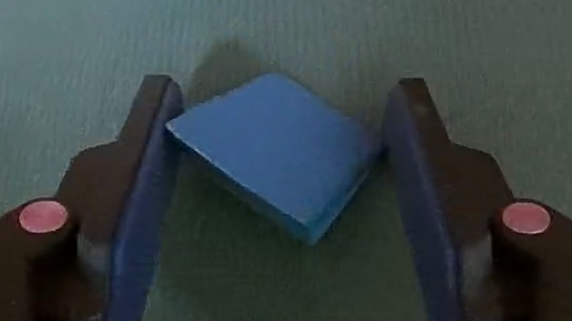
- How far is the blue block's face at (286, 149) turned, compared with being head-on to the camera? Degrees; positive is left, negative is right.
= -12
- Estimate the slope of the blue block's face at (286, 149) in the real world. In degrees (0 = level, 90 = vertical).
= 21°
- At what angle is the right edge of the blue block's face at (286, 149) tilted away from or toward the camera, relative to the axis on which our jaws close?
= Away from the camera by 10°
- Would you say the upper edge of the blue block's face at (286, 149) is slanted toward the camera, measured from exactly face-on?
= No
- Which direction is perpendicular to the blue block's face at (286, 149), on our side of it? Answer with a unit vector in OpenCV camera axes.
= x=0.18, y=-0.50, z=-0.85
